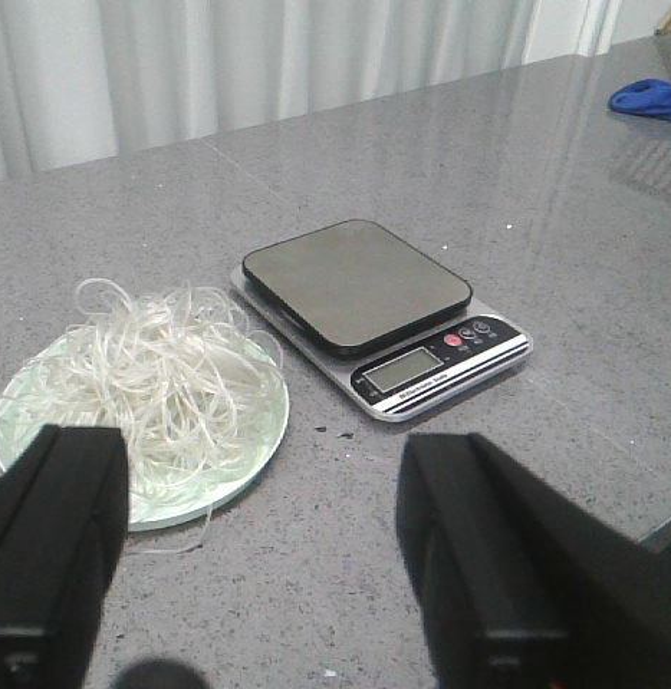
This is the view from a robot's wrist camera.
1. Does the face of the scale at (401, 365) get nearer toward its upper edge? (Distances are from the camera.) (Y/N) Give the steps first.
Normal (right, down, forward): (0.14, -0.71, -0.69)
Result: N
